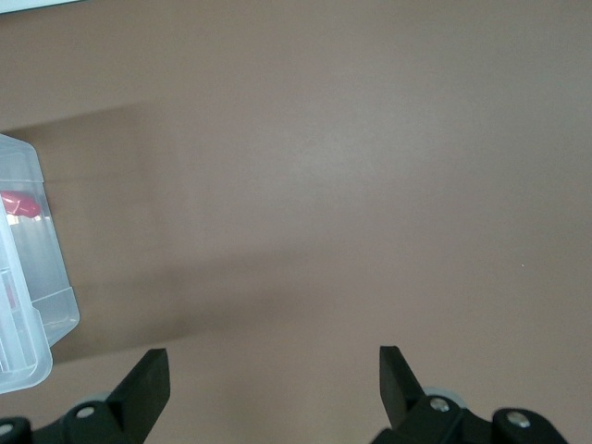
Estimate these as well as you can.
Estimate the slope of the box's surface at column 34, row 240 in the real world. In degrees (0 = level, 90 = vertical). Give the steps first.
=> Normal (right, down, forward): [0.94, -0.15, -0.31]
Up: [-0.01, 0.08, -1.00]
Result: 73°
